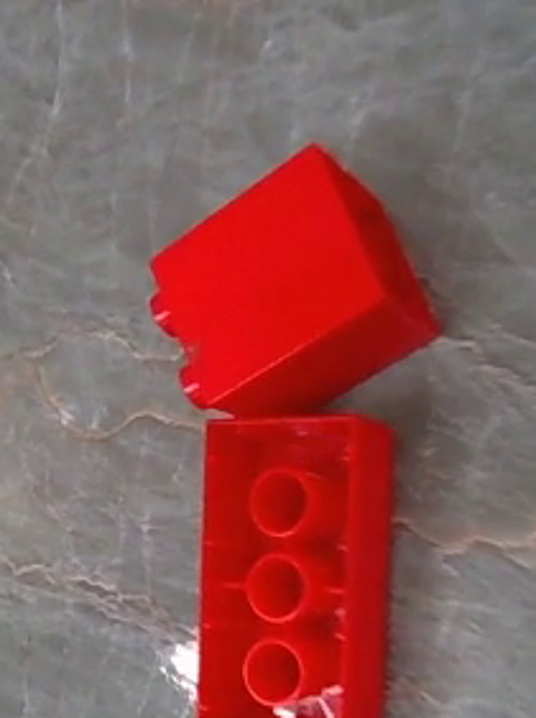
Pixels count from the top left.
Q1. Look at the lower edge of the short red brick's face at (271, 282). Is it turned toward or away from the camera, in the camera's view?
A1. Toward

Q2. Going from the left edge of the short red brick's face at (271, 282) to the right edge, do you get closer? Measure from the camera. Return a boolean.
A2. True

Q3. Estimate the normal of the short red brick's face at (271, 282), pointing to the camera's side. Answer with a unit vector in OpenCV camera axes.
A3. (-0.46, -0.18, -0.87)

